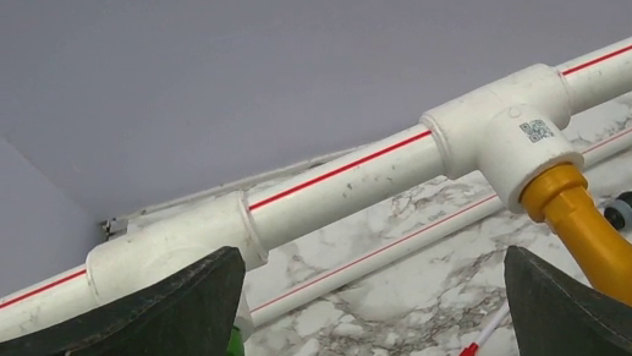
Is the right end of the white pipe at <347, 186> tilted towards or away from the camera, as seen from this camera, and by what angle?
6 degrees away.
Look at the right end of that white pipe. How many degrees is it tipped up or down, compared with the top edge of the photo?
26 degrees up.
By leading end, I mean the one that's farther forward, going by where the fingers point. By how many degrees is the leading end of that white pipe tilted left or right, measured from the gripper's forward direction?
63 degrees right.
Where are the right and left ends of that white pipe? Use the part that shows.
<435, 144> and <256, 229>
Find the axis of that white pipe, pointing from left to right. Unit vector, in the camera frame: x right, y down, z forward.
[0.90, -0.43, 0.04]
